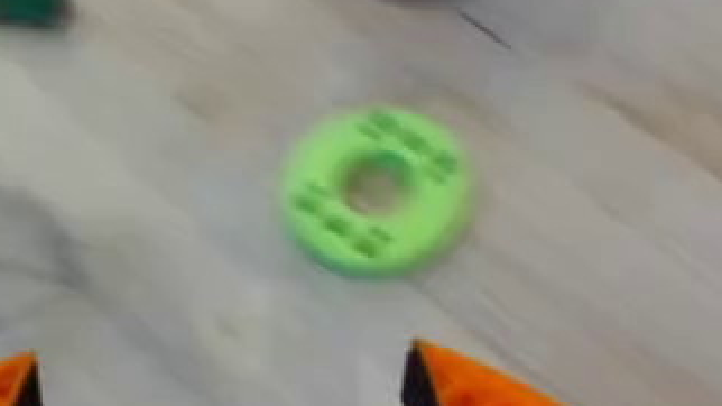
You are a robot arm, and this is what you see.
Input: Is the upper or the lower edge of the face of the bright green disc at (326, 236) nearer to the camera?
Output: the lower edge
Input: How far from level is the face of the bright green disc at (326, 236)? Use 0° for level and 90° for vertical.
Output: 1°
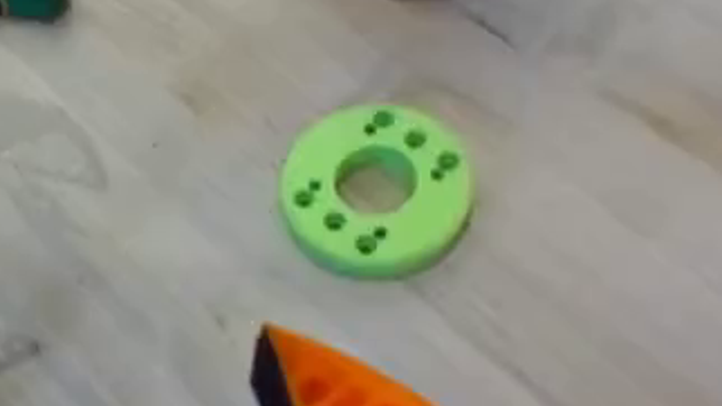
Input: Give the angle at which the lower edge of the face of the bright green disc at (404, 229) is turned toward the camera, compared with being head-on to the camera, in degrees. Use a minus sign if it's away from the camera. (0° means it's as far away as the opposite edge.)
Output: 24
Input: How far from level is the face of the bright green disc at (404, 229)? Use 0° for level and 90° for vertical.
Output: 1°
